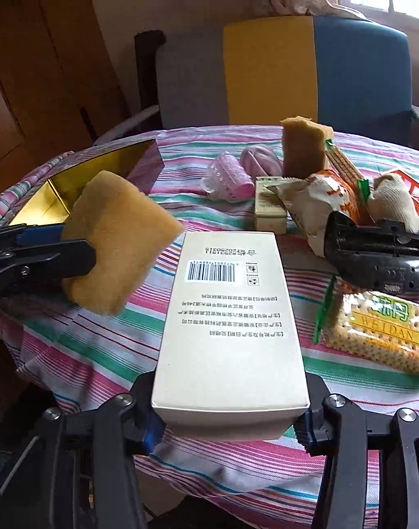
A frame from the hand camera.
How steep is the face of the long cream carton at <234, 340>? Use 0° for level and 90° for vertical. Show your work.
Normal (right, down, forward): x=-0.04, y=-0.77, z=-0.64
Up: x=-0.22, y=-0.65, z=-0.72
Result: 13°

